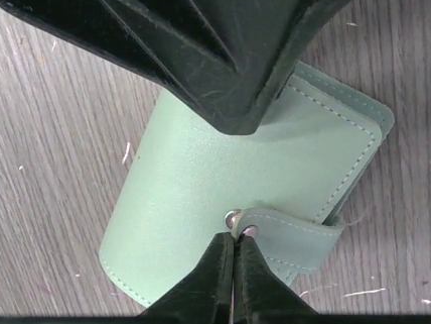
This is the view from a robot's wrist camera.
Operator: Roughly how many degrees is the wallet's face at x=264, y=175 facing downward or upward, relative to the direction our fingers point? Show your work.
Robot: Normal (right, down, forward): x=-0.17, y=0.25, z=-0.95
Fingers: x=0.03, y=-0.72, z=0.69
Result: up by 32 degrees
